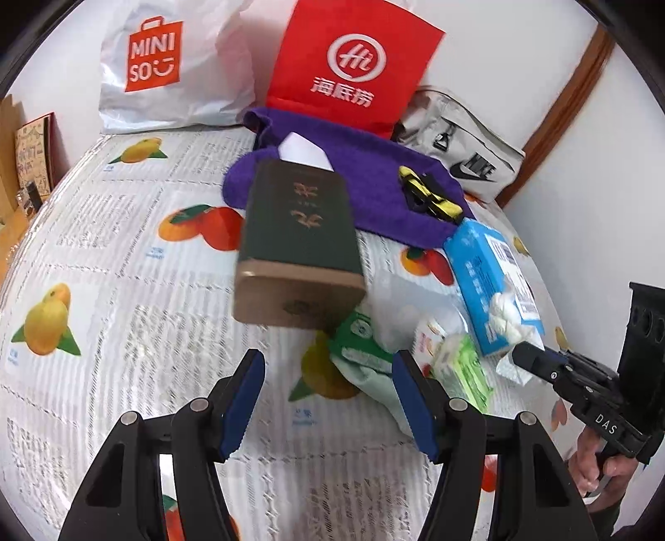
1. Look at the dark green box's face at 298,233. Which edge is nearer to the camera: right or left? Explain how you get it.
Normal (right, down, forward): (0.33, -0.56, -0.76)
Result: Left
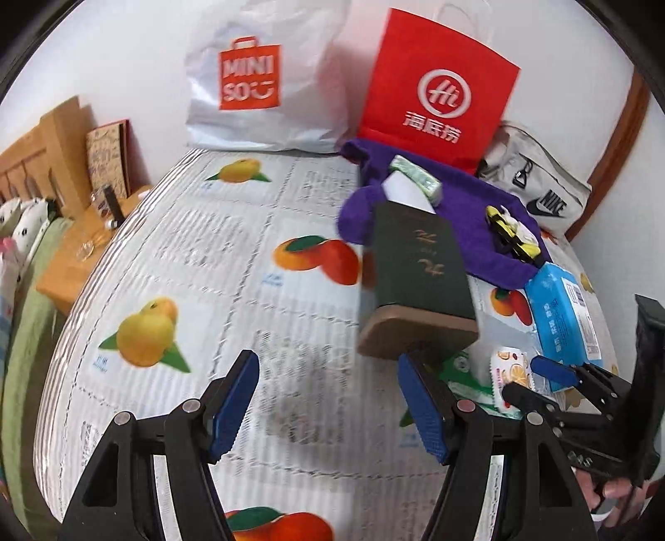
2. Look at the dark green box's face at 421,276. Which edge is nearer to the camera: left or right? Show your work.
Normal (right, down, forward): (0.17, -0.60, -0.78)
Result: Left
